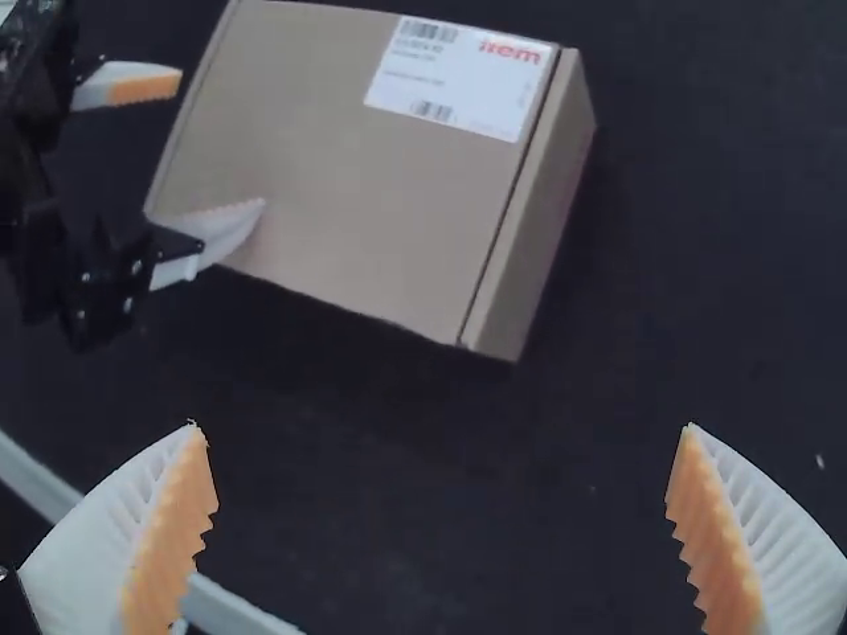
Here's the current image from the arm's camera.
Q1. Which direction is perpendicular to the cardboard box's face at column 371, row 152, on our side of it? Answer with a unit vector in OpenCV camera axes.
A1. (-0.35, -0.10, -0.93)

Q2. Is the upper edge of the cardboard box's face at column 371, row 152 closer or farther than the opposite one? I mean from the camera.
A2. Farther

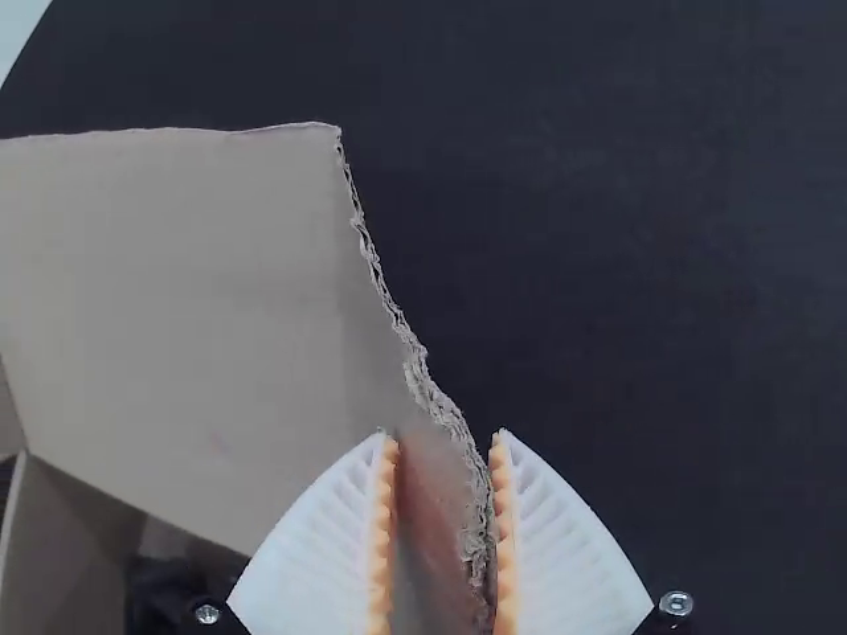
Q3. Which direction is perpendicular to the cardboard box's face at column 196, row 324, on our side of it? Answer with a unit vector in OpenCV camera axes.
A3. (-0.41, 0.37, -0.83)

